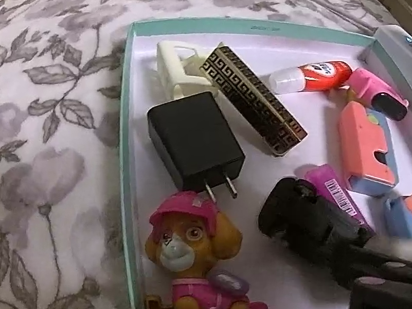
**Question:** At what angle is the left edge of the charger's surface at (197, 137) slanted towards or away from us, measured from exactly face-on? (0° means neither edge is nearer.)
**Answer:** Towards us by 5 degrees.

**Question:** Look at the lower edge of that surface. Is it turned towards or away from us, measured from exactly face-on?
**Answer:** Towards us.

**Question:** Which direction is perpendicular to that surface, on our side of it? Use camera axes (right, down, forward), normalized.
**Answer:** x=0.10, y=-0.49, z=-0.86

